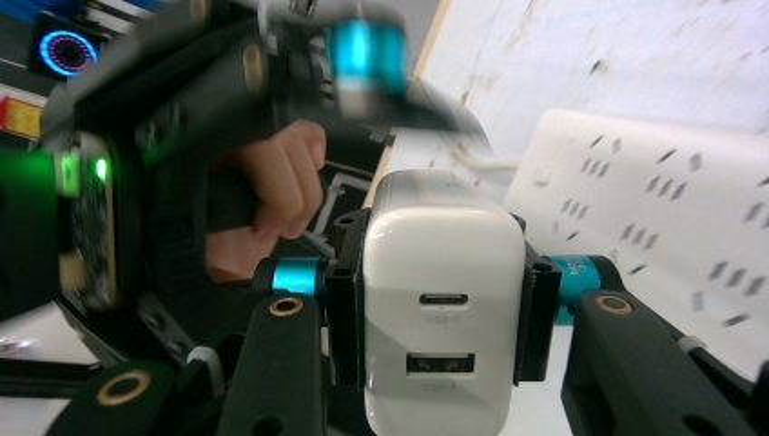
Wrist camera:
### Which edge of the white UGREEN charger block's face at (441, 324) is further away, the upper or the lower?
the lower edge

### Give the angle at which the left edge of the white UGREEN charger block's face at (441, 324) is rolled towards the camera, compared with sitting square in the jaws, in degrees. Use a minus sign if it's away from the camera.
0

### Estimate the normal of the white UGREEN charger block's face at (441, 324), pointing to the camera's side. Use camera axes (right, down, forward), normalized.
x=0.00, y=0.21, z=-0.98

